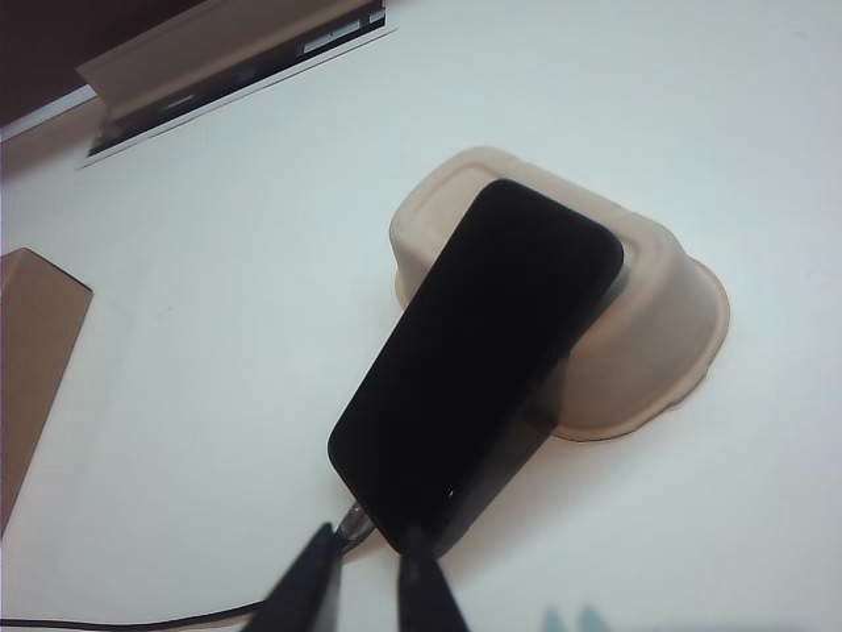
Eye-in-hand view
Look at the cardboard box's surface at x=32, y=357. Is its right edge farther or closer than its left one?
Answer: farther
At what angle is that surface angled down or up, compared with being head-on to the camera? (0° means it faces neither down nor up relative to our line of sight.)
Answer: 16° up
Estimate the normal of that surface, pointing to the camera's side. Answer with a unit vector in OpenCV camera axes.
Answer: [0.90, -0.26, -0.34]
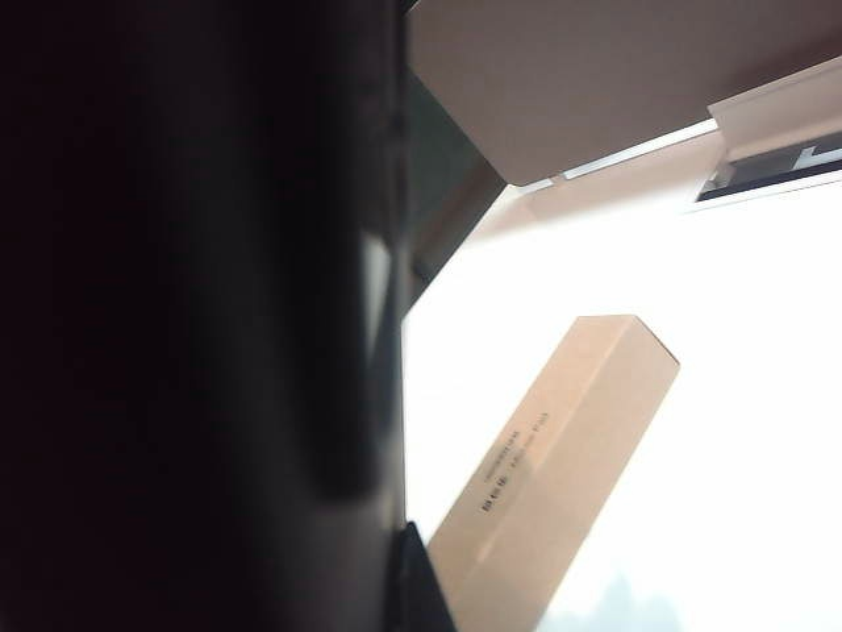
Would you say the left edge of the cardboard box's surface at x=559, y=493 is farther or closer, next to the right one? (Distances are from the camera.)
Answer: closer
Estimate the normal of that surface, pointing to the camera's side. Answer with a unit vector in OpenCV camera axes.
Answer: [0.42, -0.06, -0.90]
